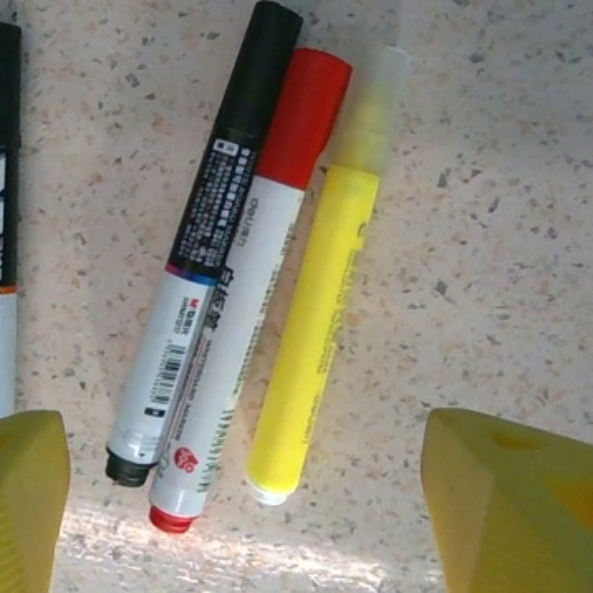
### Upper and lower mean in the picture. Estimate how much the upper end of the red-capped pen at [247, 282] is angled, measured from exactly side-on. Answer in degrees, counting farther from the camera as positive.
-9

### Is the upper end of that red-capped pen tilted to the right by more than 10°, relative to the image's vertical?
Yep

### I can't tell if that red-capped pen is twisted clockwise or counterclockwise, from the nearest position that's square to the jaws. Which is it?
CW

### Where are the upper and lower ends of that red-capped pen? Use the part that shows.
[324, 51] and [164, 531]

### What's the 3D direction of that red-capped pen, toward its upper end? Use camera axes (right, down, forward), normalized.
[0.32, -0.94, -0.14]

